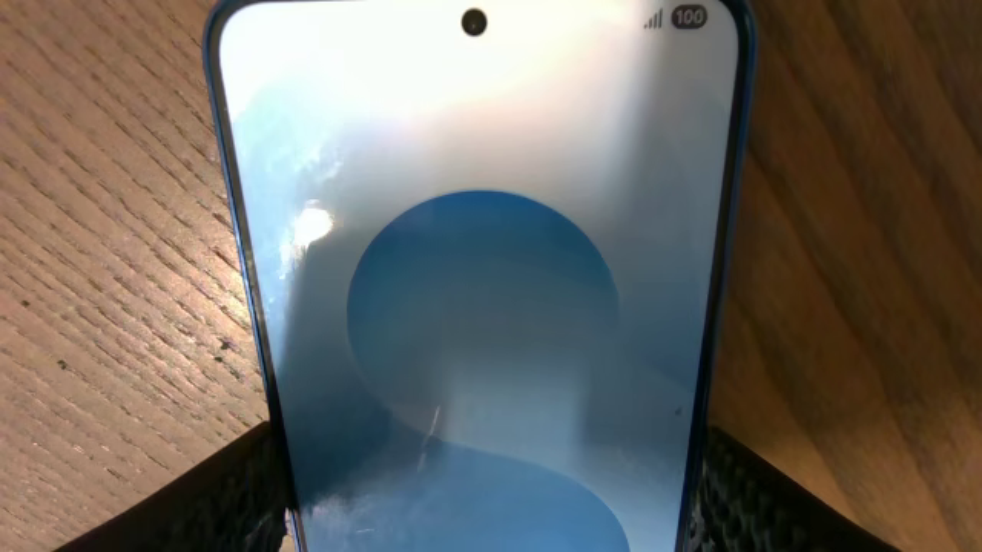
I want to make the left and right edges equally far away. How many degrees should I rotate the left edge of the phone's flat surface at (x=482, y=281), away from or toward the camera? turn it 2 deg toward the camera
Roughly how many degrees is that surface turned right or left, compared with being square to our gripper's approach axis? 1 deg left
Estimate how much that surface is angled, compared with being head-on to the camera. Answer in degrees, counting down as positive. 18
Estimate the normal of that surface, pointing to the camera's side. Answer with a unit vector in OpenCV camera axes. x=-0.02, y=0.30, z=-0.95
